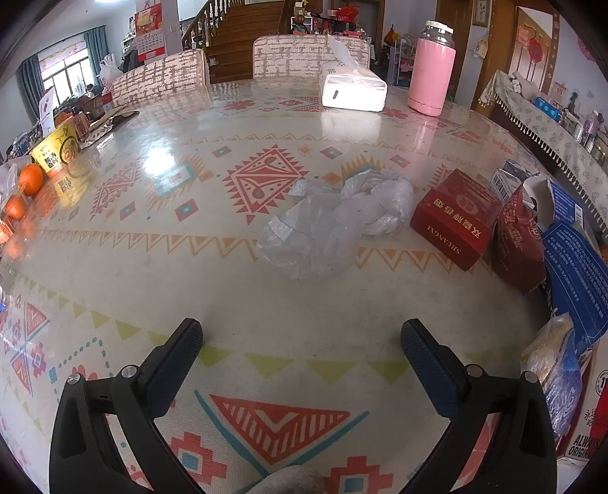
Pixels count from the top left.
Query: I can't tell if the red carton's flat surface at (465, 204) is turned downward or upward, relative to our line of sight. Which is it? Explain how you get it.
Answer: Normal (right, down, forward): x=0.01, y=-0.61, z=-0.79
Result: up
